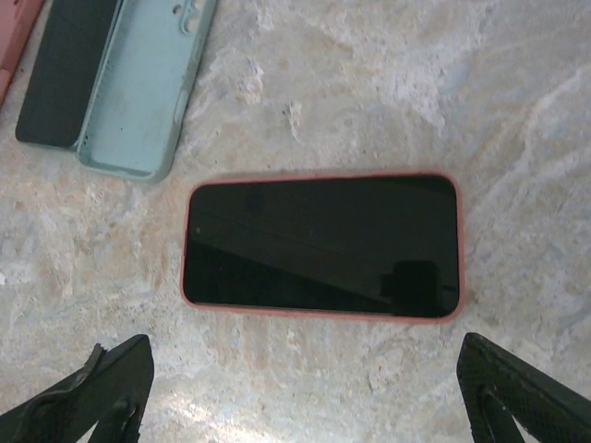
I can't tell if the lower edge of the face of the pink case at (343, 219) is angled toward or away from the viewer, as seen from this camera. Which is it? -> toward
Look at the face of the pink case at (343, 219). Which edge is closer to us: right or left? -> the right edge
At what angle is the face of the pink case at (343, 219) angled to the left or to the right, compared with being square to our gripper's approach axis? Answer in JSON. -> {"direction": "left", "degrees": 19}
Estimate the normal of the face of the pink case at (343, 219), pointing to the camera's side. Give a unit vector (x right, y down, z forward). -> (-0.29, -0.17, -0.94)
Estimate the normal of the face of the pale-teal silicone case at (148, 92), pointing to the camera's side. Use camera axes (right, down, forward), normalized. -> (-0.29, -0.18, -0.94)
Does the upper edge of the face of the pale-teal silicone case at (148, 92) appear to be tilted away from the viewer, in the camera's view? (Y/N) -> Y
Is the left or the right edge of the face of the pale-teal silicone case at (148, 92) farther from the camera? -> the left edge
